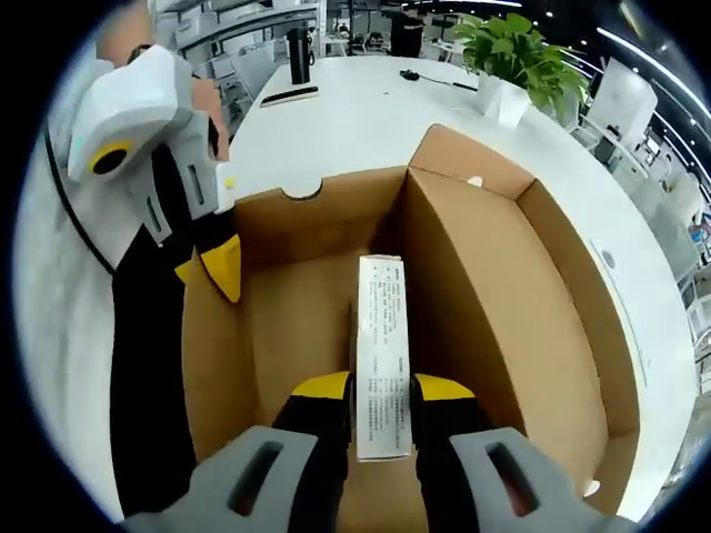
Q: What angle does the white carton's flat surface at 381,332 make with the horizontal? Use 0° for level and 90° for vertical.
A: 8 degrees
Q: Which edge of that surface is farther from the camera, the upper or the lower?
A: upper
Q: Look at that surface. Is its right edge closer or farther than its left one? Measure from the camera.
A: farther
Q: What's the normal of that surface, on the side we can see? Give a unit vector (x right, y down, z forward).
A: [0.12, -0.53, -0.84]
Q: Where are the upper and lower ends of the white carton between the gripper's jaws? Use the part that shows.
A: 382,255 and 382,460
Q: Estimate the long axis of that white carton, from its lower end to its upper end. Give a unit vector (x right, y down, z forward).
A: [0.05, -0.82, 0.57]
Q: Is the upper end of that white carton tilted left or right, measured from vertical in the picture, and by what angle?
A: 0 degrees
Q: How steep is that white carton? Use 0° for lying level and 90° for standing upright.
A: 3 degrees
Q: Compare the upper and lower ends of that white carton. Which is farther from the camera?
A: upper
